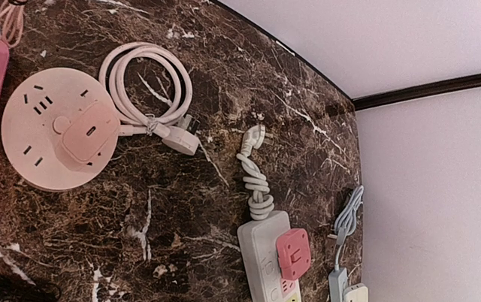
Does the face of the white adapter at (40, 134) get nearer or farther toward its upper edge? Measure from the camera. Farther
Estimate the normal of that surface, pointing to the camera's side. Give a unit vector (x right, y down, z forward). (0.70, -0.16, -0.70)
